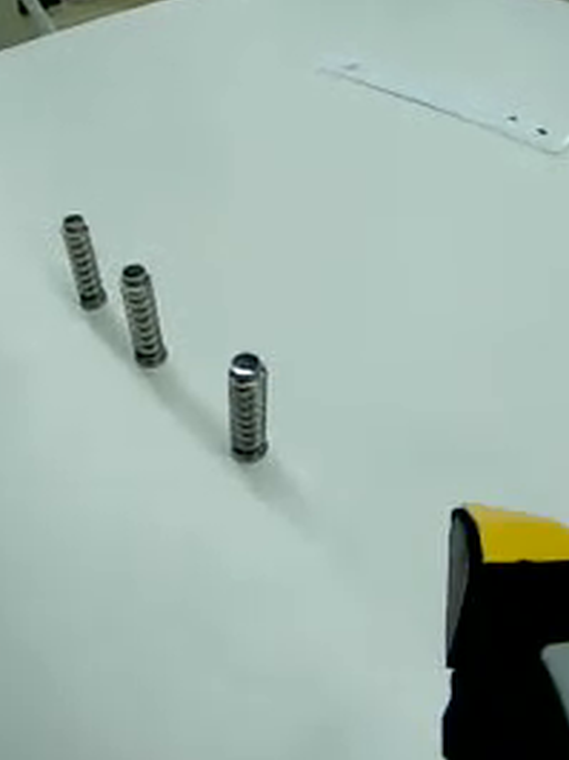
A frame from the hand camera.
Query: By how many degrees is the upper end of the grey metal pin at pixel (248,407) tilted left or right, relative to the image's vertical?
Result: 1° right
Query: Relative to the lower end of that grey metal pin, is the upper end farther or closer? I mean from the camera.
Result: closer
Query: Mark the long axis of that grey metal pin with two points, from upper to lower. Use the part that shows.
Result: (248,352) and (247,461)
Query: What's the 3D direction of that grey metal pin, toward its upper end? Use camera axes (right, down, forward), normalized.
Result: x=0.04, y=-0.66, z=-0.75
